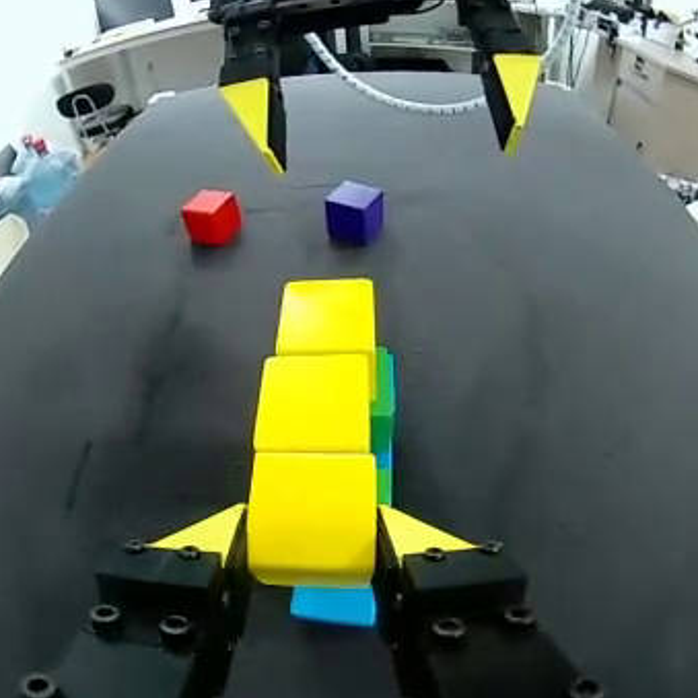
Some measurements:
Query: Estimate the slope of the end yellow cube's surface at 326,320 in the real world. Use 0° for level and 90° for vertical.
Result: 2°
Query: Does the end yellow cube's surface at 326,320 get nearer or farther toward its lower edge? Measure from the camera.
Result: nearer
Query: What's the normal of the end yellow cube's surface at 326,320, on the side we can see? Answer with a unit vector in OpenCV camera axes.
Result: [-0.05, -0.59, -0.80]
